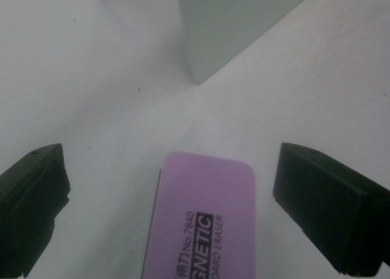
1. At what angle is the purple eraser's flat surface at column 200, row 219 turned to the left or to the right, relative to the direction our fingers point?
1° left
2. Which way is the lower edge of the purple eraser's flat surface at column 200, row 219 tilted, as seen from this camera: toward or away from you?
toward
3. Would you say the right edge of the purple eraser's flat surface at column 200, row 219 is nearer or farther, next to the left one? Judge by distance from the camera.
farther
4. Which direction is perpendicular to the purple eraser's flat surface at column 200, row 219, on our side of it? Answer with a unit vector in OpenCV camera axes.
(0.17, -0.43, -0.89)
